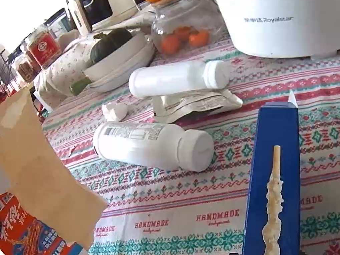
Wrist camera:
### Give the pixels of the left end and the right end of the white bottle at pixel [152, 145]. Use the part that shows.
[92, 138] and [213, 154]

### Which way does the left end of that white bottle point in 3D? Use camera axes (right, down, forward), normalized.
[-0.79, -0.08, 0.61]

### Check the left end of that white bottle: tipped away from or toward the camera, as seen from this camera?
away from the camera

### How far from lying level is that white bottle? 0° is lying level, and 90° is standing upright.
5 degrees

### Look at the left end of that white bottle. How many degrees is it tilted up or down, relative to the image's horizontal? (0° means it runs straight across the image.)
7 degrees up

